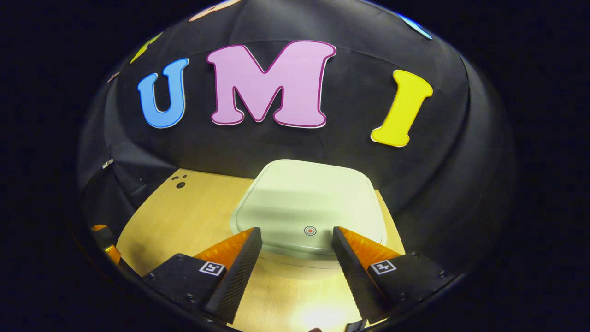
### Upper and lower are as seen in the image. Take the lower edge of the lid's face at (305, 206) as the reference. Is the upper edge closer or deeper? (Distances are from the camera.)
deeper

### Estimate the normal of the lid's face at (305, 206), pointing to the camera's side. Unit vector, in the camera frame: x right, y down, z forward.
x=0.04, y=-0.83, z=-0.56

